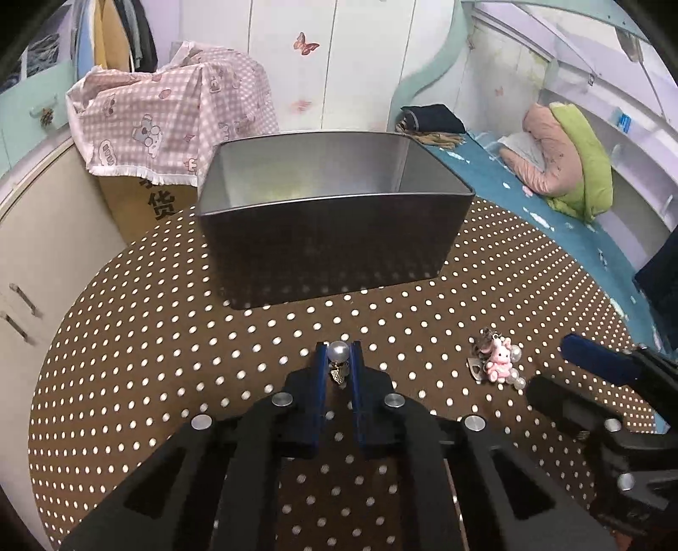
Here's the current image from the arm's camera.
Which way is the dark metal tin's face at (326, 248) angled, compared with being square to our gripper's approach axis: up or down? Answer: down
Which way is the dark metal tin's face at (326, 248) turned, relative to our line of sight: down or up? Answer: down
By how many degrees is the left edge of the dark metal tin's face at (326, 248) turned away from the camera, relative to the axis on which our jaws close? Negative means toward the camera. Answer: -14
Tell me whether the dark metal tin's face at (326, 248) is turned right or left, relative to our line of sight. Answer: right
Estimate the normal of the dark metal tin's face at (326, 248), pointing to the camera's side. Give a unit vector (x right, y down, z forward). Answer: x=0.25, y=0.75, z=-0.62
